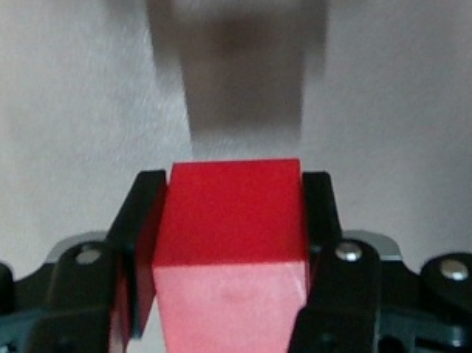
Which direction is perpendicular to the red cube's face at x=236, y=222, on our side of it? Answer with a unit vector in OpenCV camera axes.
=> [-0.09, -0.78, -0.62]
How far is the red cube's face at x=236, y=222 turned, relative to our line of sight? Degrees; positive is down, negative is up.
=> -48
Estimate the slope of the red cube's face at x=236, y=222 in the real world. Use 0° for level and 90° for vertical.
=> 84°
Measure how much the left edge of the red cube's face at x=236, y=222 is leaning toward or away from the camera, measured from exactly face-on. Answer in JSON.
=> {"direction": "away", "degrees": 7}
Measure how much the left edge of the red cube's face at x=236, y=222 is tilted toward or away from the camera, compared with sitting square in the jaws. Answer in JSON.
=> {"direction": "away", "degrees": 3}
